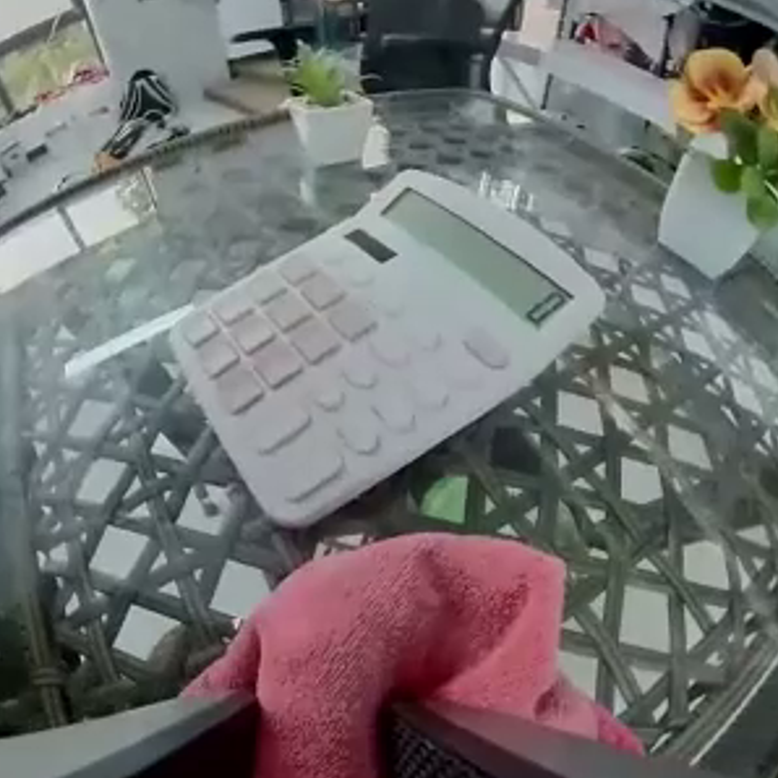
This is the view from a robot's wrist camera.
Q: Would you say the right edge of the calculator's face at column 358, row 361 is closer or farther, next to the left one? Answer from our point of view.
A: closer
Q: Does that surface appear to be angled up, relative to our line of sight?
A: yes
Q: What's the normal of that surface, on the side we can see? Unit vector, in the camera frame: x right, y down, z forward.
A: [-0.08, -0.57, -0.82]
